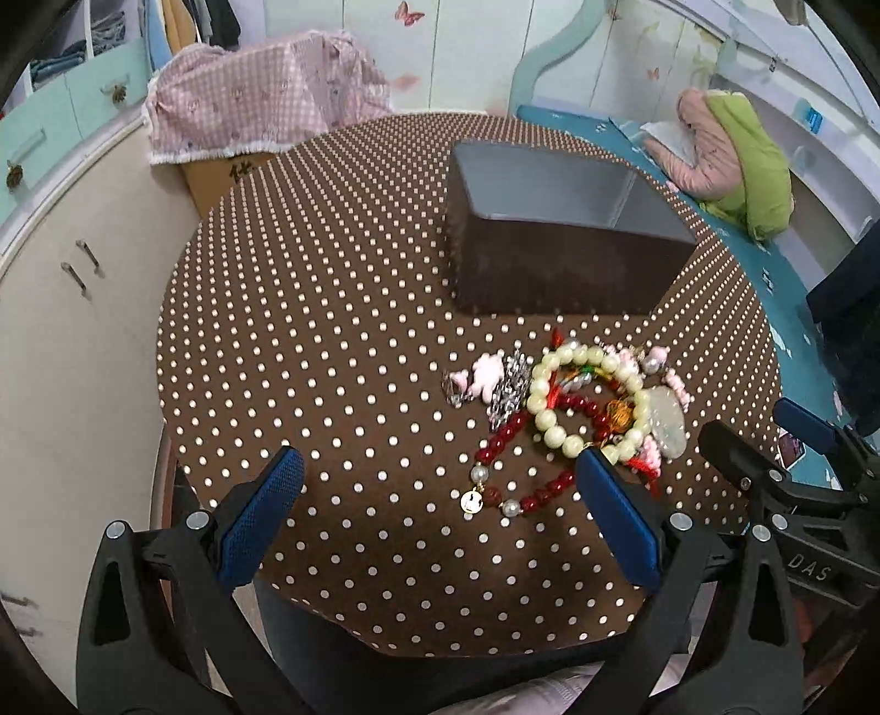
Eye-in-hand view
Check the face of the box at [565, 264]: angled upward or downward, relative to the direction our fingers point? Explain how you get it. Normal (right, down, forward): (0.07, 0.85, -0.52)
Fingers: (-0.01, -0.27, 0.96)
Result: Downward
